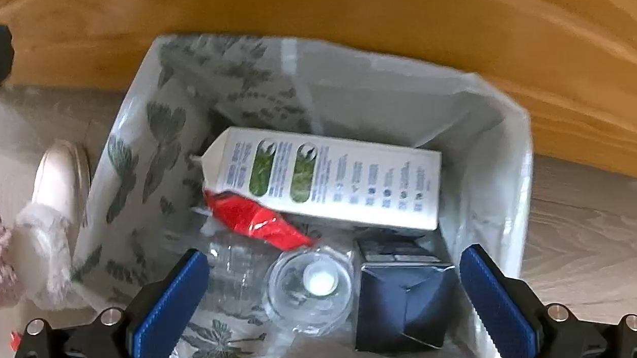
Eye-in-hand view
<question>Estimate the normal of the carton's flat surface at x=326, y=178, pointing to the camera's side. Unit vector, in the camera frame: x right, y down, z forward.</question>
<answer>[-0.10, -0.25, -0.96]</answer>
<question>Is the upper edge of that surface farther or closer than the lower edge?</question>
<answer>Farther</answer>
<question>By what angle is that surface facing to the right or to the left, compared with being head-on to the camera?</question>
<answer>To the left by 5°</answer>
